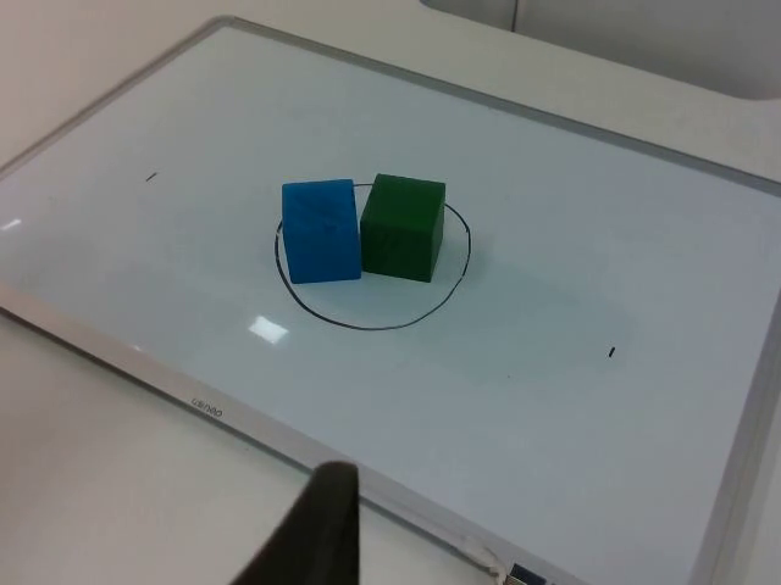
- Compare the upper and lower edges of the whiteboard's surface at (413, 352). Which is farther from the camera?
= The upper edge
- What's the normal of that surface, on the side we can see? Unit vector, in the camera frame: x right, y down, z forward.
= x=-0.01, y=-0.68, z=-0.74
